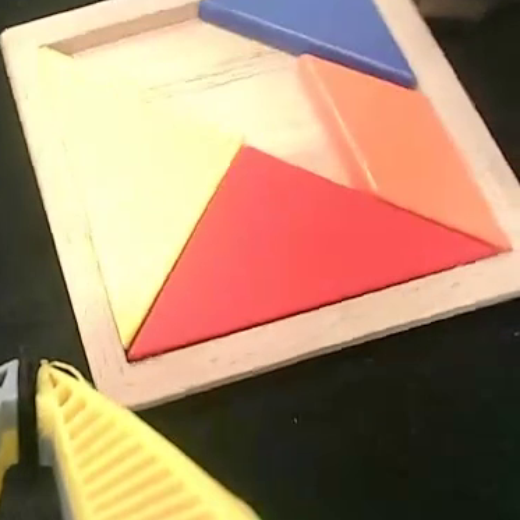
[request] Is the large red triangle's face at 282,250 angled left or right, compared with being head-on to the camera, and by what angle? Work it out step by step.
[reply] Normal (right, down, forward): [0.18, -0.33, -0.93]
Result: right by 13 degrees
